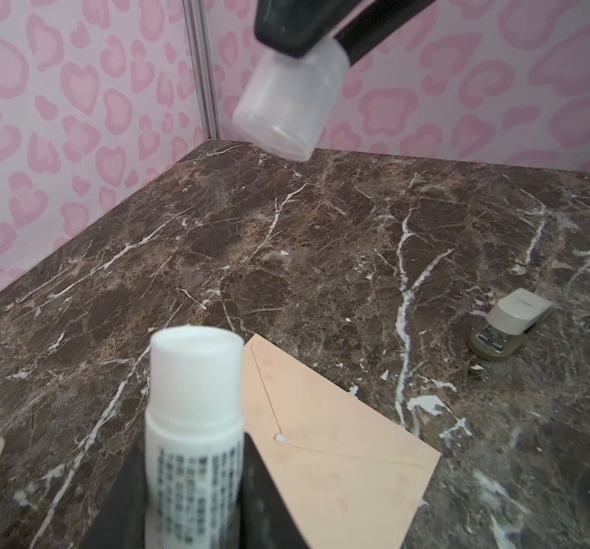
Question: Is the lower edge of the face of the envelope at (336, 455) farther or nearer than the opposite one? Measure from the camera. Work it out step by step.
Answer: Normal (right, down, forward): (0.00, -0.72, -0.69)
Result: nearer

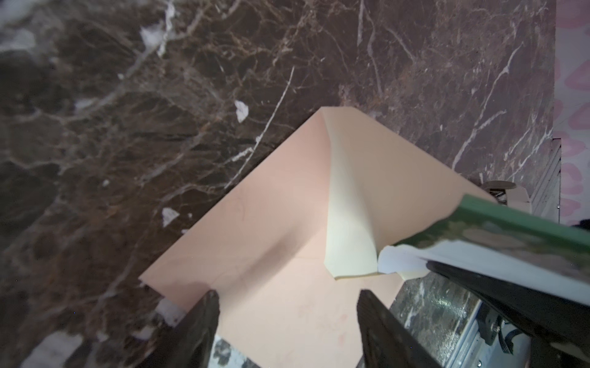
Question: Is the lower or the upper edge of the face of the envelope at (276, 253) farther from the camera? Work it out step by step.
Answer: Normal (right, down, forward): (0.52, 0.13, -0.85)
Result: the lower edge

